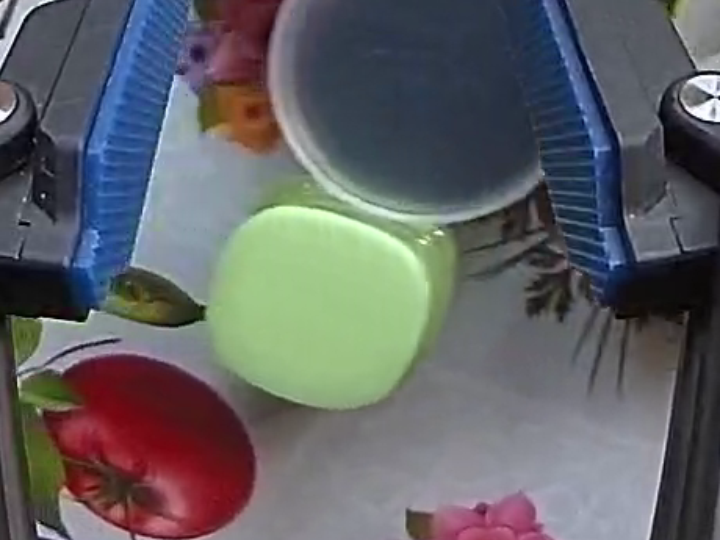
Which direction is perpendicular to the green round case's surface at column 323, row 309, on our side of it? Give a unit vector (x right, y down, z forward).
(-0.16, 0.21, -0.96)
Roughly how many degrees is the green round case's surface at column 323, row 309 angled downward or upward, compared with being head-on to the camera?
15 degrees down
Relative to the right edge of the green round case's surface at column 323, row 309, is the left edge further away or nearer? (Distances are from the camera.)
Further away
